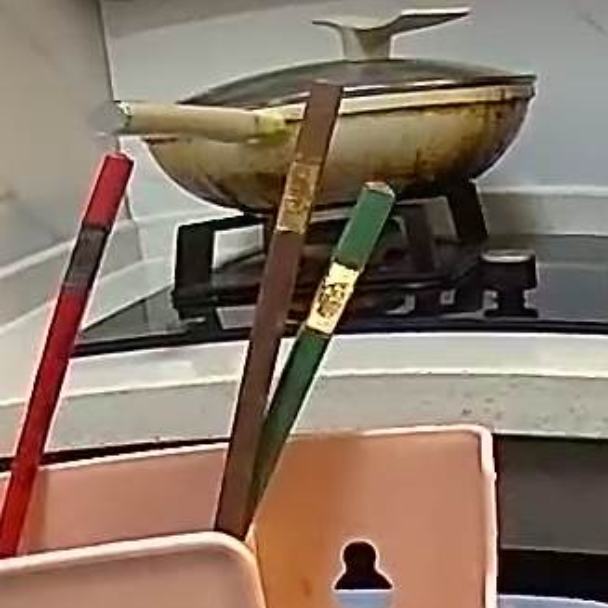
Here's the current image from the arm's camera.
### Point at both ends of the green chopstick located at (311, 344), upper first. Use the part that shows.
(383, 183) and (244, 508)

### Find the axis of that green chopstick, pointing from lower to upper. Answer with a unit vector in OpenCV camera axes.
x=0.36, y=-0.93, z=-0.01

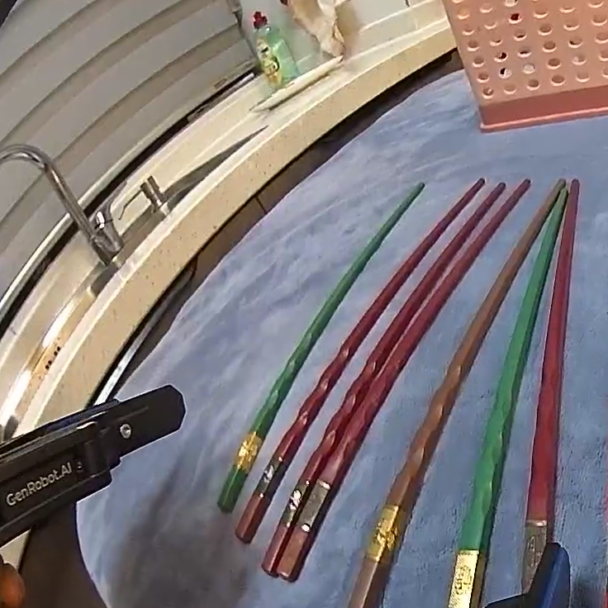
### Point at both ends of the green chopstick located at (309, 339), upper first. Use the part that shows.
(423, 183) and (222, 511)

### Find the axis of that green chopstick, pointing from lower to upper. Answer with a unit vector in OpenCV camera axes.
x=0.50, y=-0.70, z=0.51

